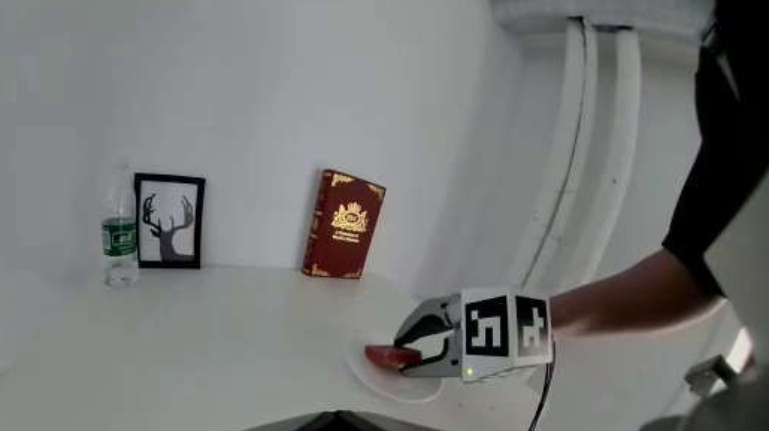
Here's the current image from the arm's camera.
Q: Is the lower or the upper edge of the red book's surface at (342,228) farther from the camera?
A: lower
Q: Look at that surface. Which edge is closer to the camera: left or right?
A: left
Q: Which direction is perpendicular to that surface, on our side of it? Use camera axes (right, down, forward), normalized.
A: x=0.59, y=0.16, z=-0.79
